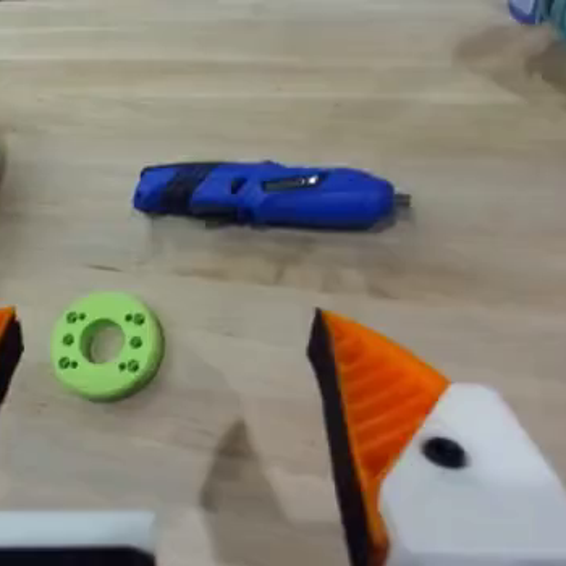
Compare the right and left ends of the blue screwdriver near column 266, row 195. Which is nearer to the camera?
right
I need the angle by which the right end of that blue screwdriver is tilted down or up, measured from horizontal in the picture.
down by 4°
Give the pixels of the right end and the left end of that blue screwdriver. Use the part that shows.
column 409, row 206 and column 135, row 185
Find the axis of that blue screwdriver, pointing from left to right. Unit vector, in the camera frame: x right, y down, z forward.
(0.99, 0.13, -0.12)
